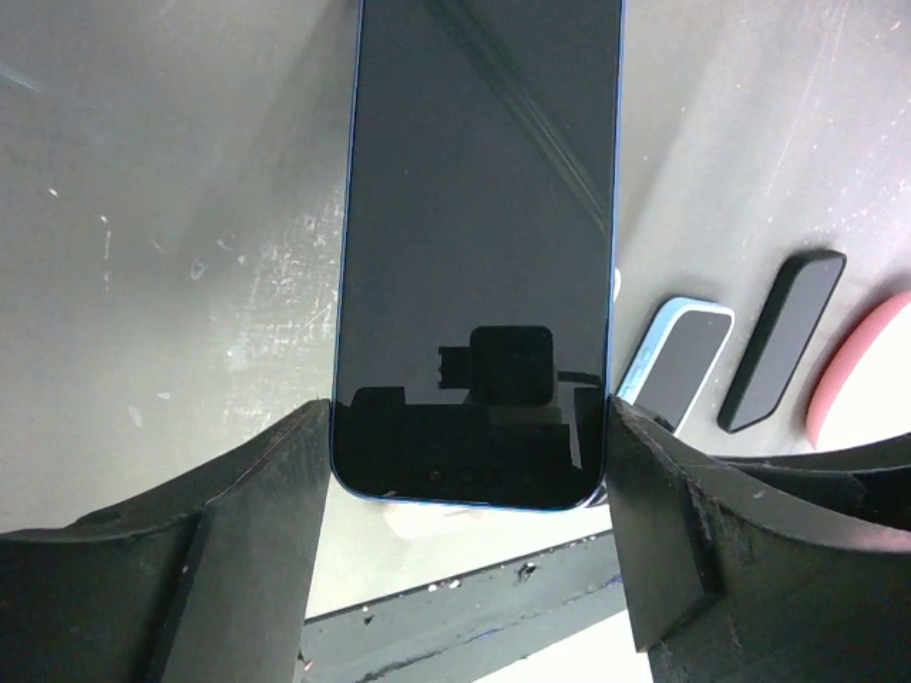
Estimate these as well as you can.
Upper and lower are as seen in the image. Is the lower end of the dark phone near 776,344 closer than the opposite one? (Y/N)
N
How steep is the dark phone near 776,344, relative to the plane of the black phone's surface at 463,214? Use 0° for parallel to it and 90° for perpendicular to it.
23°
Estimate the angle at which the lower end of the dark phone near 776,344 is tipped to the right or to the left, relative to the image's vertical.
left by 26°
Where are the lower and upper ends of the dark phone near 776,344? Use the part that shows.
733,434 and 822,247
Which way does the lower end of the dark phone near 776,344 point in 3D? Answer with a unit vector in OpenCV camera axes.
x=-0.15, y=0.87, z=0.46
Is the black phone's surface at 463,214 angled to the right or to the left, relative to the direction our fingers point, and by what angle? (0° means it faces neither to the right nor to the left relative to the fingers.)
right by 1°
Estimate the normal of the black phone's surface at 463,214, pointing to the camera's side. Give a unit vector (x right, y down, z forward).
x=-0.02, y=0.07, z=-1.00
